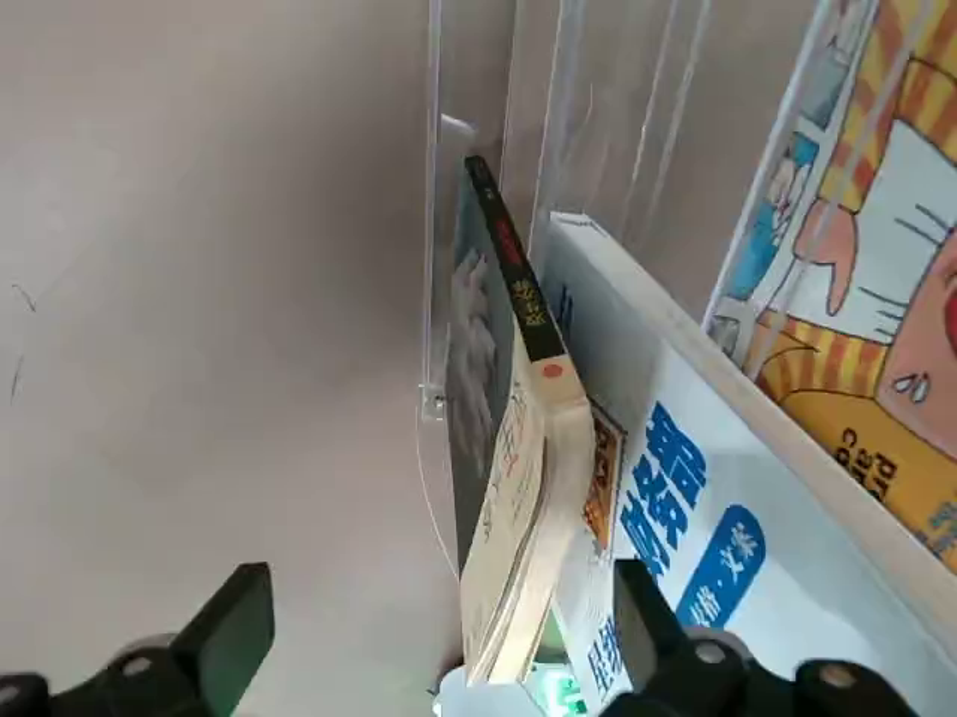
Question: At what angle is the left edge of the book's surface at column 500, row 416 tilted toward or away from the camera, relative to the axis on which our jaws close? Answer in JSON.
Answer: {"direction": "away", "degrees": 78}

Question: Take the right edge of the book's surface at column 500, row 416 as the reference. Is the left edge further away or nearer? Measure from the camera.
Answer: further away

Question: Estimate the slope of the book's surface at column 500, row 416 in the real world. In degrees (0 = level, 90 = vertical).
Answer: 81 degrees

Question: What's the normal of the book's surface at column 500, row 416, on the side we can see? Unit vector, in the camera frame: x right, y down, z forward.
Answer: x=-0.98, y=-0.01, z=-0.20

